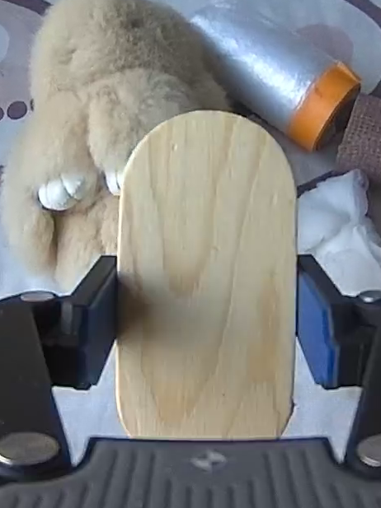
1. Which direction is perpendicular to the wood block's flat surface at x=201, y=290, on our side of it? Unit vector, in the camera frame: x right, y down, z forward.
(-0.05, 0.04, -1.00)
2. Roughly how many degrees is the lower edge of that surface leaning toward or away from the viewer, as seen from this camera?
away by 6°
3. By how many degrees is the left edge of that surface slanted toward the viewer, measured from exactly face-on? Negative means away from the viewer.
-2
